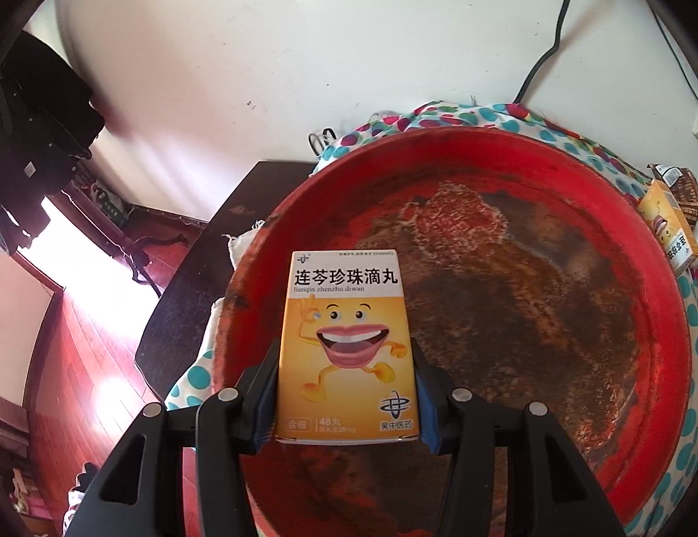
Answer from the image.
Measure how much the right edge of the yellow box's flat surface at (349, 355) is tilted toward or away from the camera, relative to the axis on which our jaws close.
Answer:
toward by 3 degrees
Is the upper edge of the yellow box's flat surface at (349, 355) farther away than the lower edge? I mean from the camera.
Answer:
yep
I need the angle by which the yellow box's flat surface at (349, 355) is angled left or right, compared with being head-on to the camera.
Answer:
left by 1 degree
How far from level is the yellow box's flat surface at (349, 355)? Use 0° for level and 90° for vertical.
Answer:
10 degrees
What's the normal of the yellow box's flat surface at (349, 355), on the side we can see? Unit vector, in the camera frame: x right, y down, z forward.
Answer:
x=-0.02, y=-0.59, z=-0.80
